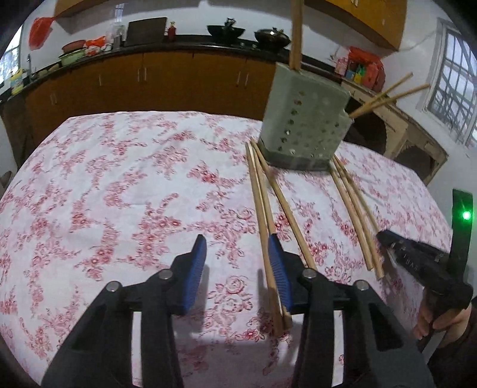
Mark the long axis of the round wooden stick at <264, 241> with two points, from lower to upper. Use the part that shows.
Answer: <278, 337> and <246, 143>
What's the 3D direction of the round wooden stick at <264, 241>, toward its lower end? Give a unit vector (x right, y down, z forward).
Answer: x=0.07, y=0.74, z=-0.67
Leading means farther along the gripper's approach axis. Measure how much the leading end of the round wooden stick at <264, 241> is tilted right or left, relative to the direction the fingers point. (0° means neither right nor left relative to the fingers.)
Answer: 4 deg left
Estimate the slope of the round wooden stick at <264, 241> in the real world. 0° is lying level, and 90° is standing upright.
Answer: 1 deg
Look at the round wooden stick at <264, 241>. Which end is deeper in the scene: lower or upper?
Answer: upper
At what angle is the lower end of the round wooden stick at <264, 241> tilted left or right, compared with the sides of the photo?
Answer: 9 deg right
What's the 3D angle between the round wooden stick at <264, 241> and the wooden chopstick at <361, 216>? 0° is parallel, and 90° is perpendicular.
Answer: 9 deg
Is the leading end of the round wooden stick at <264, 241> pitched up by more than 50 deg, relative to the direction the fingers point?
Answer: nope
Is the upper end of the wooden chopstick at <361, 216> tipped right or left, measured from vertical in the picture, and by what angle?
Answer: 21 deg left
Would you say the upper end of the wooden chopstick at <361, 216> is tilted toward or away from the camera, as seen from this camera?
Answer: away
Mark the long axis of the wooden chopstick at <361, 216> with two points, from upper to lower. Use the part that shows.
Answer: <332, 156> and <380, 278>
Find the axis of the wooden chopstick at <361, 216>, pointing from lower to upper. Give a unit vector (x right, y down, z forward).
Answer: x=0.08, y=-0.70, z=0.71
